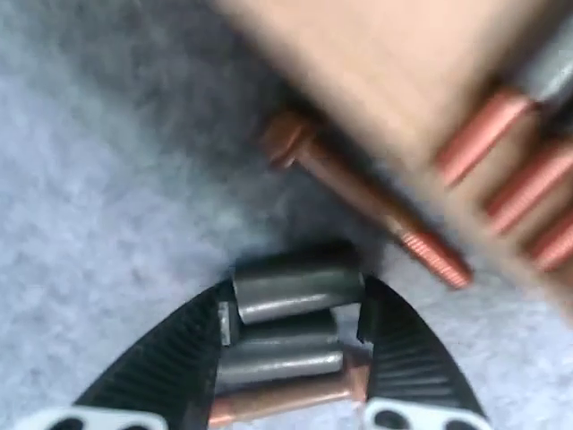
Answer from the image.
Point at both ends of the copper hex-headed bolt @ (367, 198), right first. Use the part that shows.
(470, 281) and (271, 122)
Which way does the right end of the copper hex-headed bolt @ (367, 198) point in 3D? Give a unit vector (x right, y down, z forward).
(0.78, 0.56, 0.28)
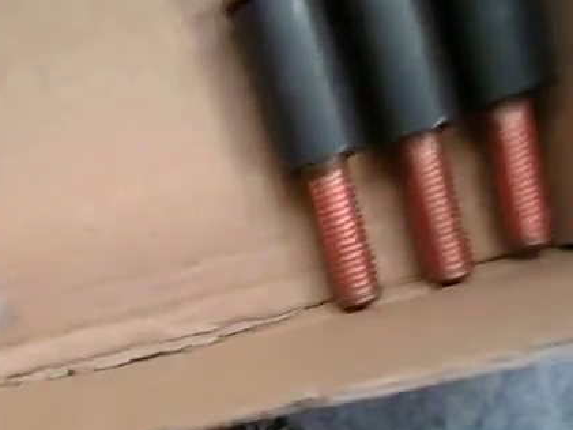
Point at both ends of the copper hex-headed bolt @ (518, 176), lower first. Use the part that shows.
(532, 251) and (505, 100)
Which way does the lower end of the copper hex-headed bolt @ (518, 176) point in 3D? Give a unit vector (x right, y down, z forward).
(0.23, 0.97, 0.01)
